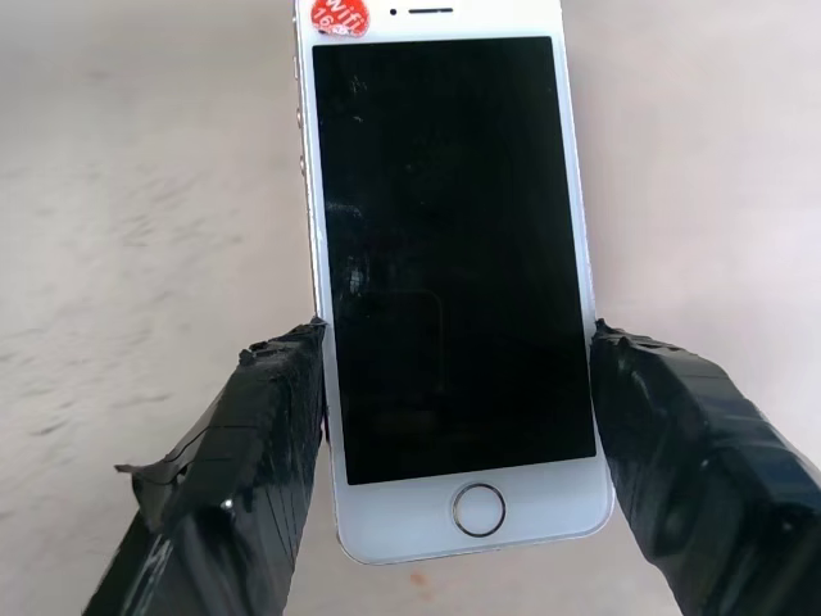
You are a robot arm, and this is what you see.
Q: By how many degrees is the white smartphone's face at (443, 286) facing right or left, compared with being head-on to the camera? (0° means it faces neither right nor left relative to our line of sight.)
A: Right by 7°.
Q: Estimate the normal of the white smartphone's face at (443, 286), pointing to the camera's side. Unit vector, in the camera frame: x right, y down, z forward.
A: (0.06, -0.08, -1.00)
